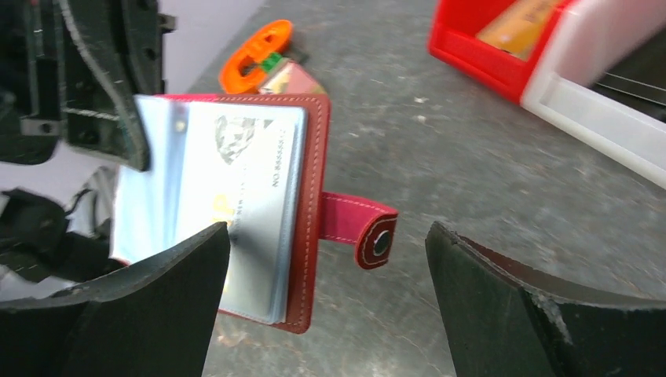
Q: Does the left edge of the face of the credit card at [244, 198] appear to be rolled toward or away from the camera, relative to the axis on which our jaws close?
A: Away from the camera
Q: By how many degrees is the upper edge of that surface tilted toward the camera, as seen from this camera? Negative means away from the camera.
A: -2
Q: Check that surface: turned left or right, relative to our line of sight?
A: Left
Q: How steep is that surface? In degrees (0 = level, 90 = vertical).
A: 28°
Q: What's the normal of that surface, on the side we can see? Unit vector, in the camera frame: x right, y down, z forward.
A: (-0.38, -0.05, -0.92)
